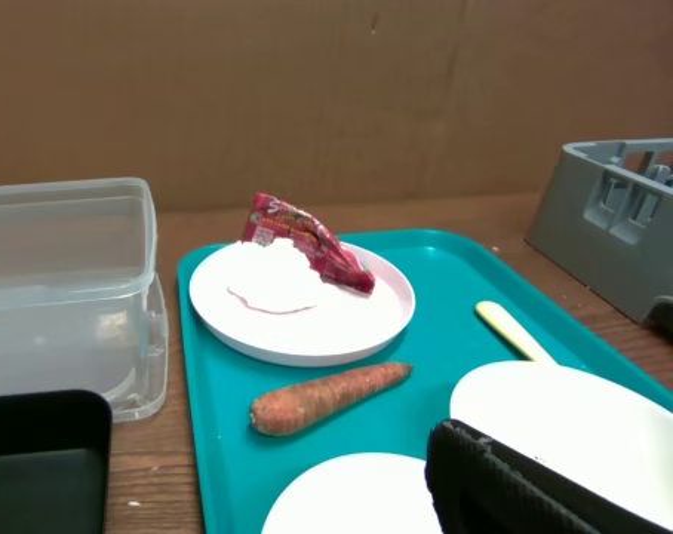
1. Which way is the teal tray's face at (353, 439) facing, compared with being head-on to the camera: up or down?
up
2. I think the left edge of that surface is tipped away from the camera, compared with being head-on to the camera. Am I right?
no
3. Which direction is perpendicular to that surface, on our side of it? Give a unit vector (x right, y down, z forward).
[0.09, -0.87, -0.49]
